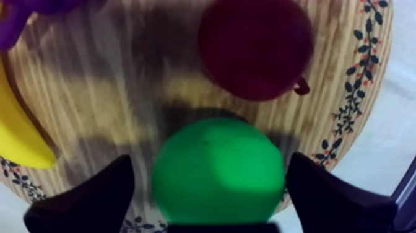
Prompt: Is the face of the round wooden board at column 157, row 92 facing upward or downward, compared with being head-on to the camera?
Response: Down

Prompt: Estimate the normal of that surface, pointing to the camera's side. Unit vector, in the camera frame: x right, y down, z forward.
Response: x=0.06, y=0.43, z=-0.90

